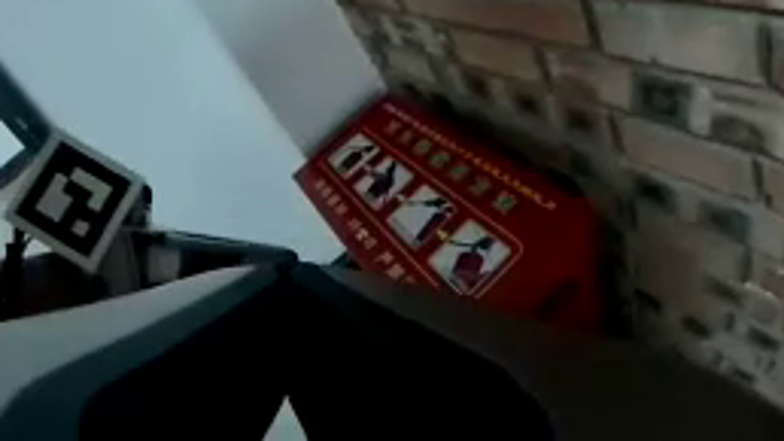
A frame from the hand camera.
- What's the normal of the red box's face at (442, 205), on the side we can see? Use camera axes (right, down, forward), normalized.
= (-0.45, -0.53, -0.72)
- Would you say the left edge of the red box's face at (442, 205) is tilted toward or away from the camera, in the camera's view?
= Away.
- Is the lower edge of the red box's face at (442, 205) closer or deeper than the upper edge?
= Closer.
